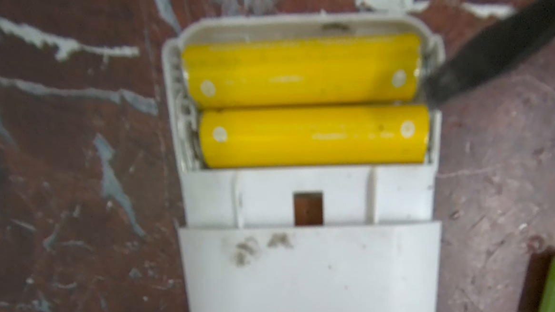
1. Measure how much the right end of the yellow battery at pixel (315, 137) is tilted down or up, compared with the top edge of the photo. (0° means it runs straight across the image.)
up by 1°
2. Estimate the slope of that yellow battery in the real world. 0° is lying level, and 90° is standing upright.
1°
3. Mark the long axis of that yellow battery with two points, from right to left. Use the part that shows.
(428, 136) and (199, 139)
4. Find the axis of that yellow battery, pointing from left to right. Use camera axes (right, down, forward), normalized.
(0.99, -0.04, -0.15)
